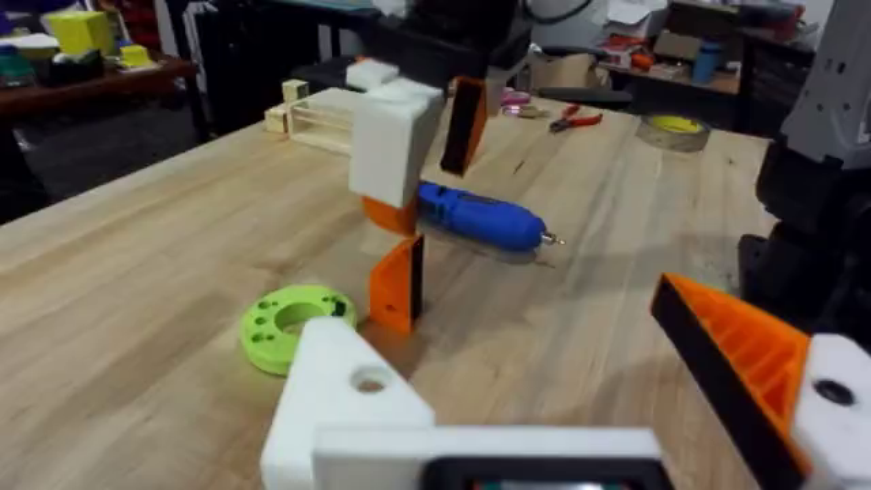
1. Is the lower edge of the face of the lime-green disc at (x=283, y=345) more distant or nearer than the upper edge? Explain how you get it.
Normal (right, down, forward): x=0.05, y=-0.84, z=-0.55
Result: Nearer.
